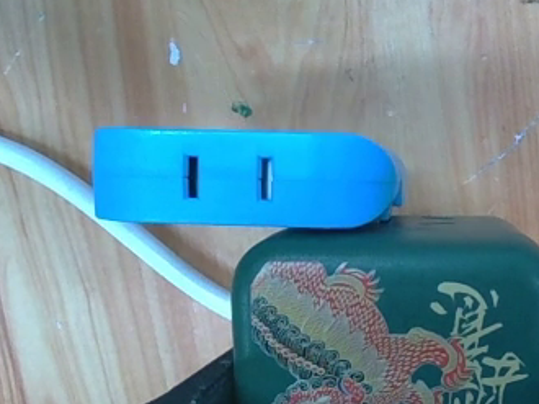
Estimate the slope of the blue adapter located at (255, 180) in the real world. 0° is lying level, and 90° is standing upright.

9 degrees

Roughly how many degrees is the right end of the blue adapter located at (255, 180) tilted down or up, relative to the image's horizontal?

down by 2 degrees

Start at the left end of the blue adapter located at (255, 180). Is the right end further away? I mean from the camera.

nope

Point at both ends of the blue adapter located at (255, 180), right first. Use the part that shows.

(402, 186) and (93, 173)

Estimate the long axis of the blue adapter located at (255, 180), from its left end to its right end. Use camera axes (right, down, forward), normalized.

[0.99, 0.03, -0.12]

